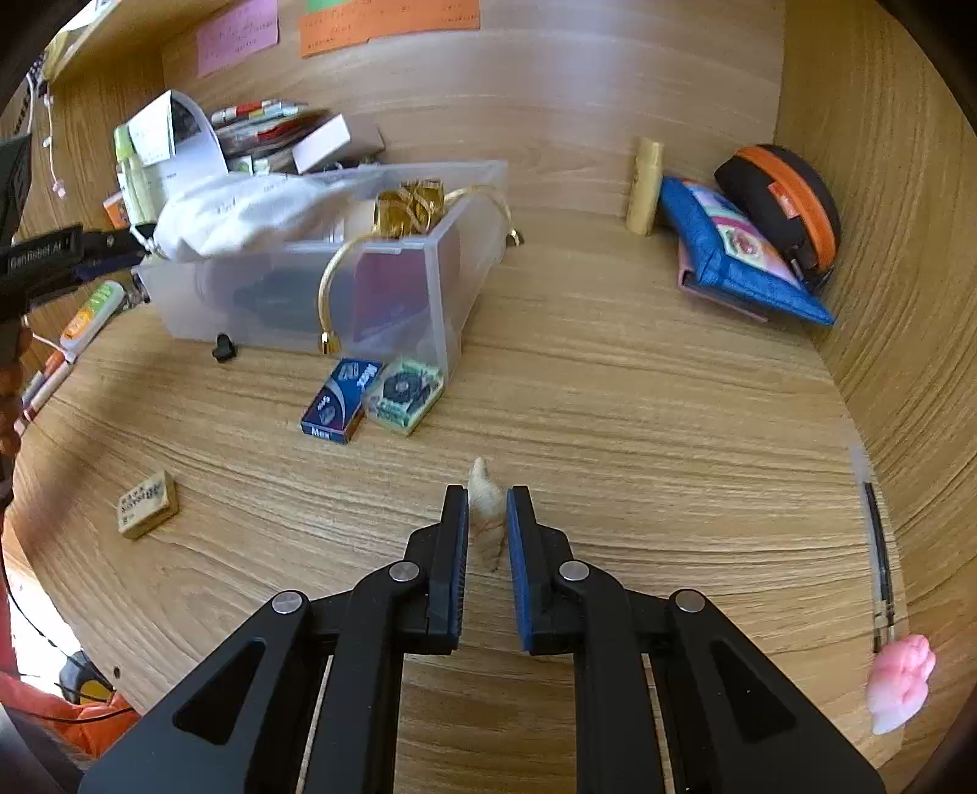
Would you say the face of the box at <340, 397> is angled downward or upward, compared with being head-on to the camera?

Upward

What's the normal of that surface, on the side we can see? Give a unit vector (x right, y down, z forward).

x=0.00, y=-0.67, z=-0.74

